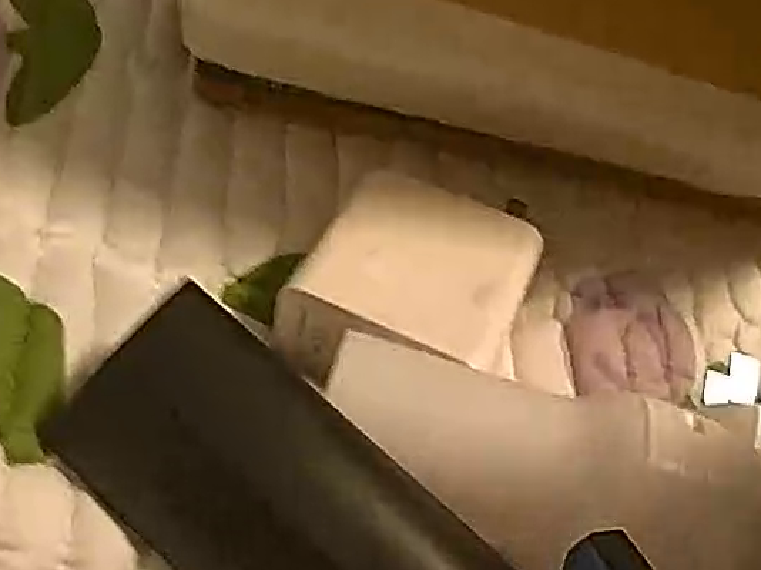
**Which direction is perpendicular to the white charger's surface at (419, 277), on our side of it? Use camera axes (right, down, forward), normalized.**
x=0.13, y=-0.65, z=-0.75

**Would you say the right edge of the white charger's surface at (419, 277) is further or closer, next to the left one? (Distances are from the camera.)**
further

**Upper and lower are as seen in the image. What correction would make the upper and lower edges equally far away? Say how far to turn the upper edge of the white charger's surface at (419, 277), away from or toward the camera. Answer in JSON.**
{"turn": "toward", "degrees": 42}

